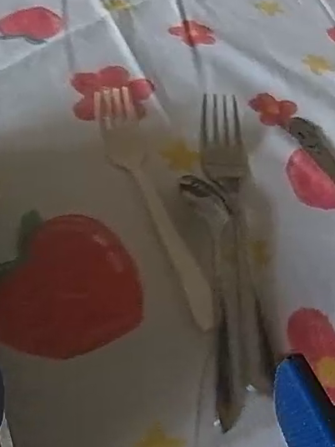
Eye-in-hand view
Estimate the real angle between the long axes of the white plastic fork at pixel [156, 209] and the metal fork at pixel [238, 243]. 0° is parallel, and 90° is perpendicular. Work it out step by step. Ends: upper [98, 91]; lower [214, 328]
Axis, lower to upper (right, down, forward): (-0.39, -0.79, 0.47)
Other ends: upper [215, 92]; lower [256, 393]
Other axis, lower to upper: (-0.05, -0.83, 0.55)
Result: 20 deg.
